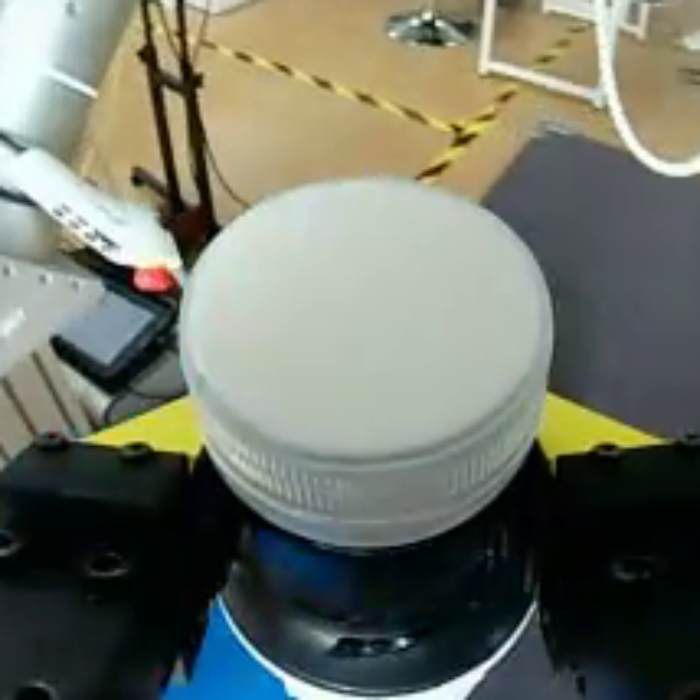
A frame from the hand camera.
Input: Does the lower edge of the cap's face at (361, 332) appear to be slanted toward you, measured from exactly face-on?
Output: yes
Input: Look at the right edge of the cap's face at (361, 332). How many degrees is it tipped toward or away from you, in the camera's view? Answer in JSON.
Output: {"direction": "toward", "degrees": 2}
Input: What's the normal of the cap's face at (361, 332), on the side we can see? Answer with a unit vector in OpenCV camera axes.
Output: [-0.05, -0.44, -0.90]
